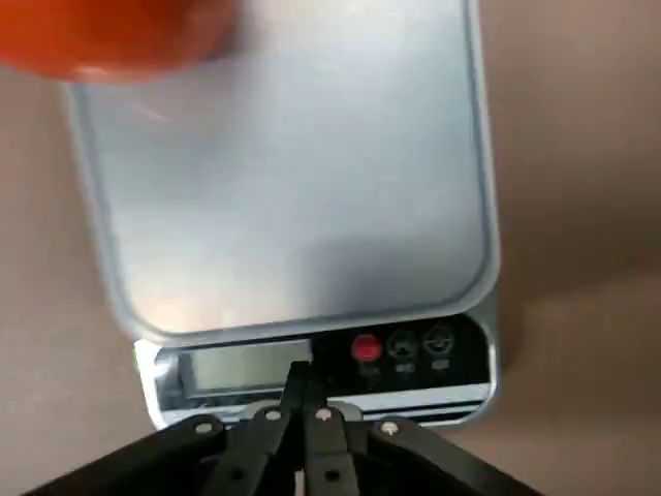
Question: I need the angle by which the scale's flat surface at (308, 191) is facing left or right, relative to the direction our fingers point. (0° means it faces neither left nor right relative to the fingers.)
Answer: 2° left.

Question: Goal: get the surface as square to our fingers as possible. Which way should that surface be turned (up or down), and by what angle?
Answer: Turn it 1° up.

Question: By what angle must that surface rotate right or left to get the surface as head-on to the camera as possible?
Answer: Turn it 6° right.

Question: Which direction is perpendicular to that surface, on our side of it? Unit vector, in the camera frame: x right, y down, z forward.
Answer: (-0.05, 0.12, -0.99)

